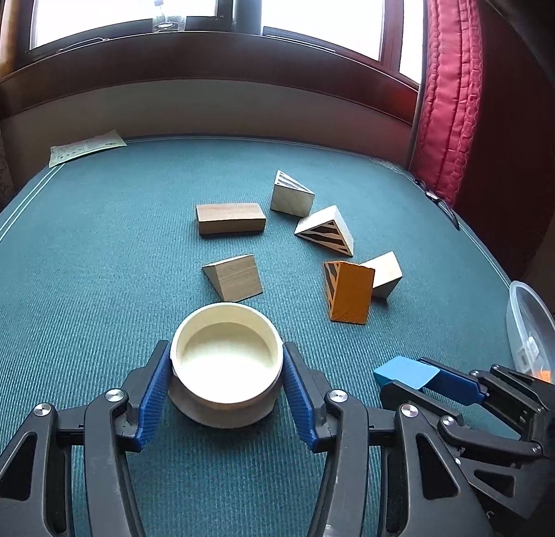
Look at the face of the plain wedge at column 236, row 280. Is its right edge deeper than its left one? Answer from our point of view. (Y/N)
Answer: Y
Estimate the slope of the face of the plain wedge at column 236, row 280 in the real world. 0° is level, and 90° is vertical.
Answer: 44 deg
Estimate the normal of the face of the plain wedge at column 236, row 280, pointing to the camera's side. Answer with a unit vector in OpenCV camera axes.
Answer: (0.55, -0.06, -0.83)
